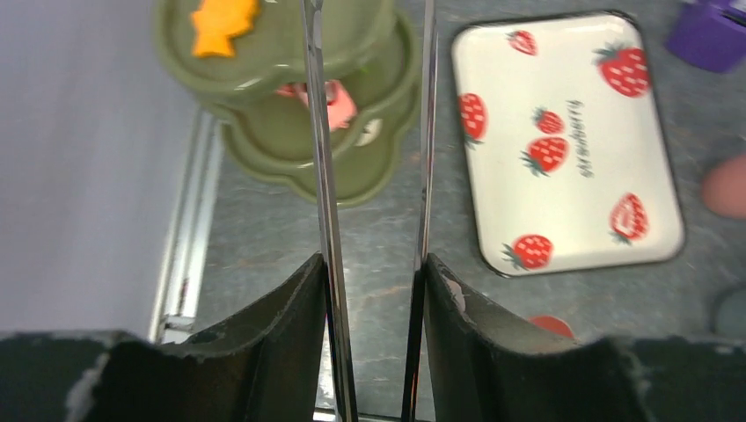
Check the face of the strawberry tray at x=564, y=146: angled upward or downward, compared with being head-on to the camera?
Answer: Upward.
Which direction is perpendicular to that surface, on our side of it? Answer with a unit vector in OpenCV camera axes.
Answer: (-0.04, -0.15, -0.99)
